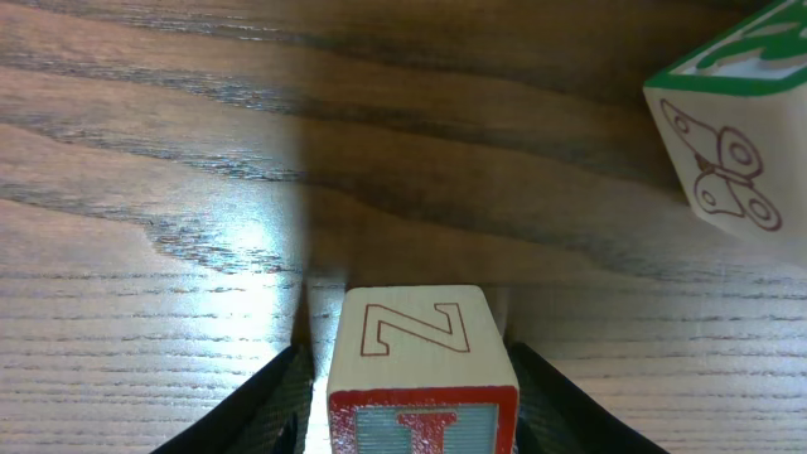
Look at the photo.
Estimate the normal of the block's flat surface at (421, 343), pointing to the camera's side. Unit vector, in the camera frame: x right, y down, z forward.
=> [0.00, -0.92, -0.38]
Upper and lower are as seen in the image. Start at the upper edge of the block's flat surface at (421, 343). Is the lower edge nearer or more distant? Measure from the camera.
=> Nearer.
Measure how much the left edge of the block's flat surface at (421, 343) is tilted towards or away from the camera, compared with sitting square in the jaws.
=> Away from the camera by 1°.
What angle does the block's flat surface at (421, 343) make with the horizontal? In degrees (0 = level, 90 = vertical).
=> 89°.
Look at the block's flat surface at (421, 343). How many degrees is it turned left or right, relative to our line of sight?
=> Right by 2°.
